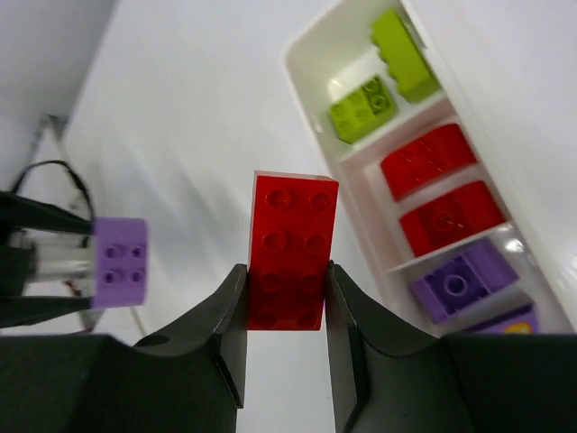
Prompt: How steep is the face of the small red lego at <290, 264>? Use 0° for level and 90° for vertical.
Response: 43°

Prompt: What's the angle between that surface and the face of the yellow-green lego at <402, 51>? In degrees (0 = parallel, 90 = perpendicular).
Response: 46°

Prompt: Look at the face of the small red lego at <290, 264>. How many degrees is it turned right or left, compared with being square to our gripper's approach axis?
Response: 6° right

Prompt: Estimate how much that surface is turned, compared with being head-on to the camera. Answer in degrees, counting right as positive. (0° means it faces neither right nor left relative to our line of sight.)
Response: 5

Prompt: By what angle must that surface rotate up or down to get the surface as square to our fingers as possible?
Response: turn it 37° down

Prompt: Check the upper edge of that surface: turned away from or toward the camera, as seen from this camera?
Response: toward the camera

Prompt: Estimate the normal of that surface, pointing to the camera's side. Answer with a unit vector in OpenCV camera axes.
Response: x=0.08, y=0.19, z=-0.98

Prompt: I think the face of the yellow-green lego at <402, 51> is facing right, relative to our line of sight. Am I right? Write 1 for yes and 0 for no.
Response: 0

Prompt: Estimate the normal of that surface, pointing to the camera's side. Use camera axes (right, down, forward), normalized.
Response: x=-0.64, y=-0.03, z=-0.77

